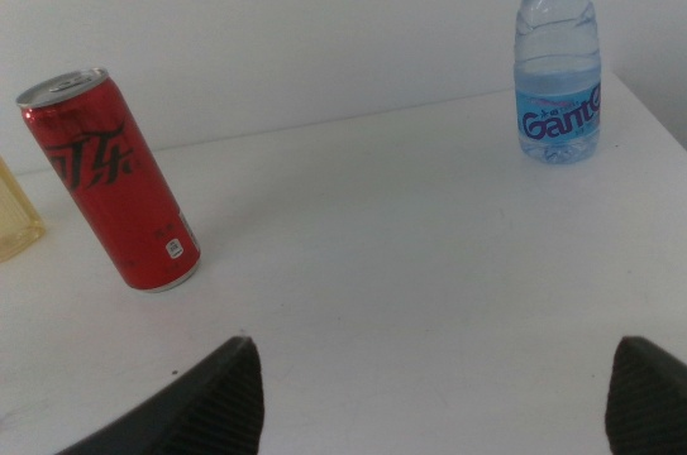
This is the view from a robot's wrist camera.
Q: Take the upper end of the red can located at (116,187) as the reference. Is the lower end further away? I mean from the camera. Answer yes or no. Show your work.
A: Ends: lower (170,287); upper (57,76)
Axis, upper to lower (right, down, forward): [0.25, 0.82, 0.51]
Result: Yes
